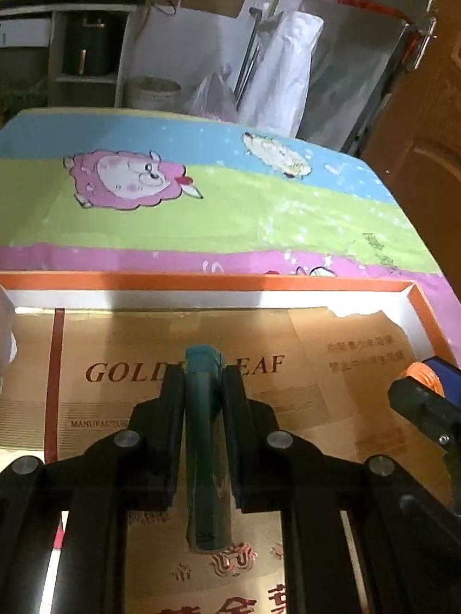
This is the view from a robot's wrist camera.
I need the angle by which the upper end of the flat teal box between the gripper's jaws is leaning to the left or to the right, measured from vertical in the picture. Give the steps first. Ends: upper column 202, row 345; lower column 211, row 553
Result: 3 degrees to the left
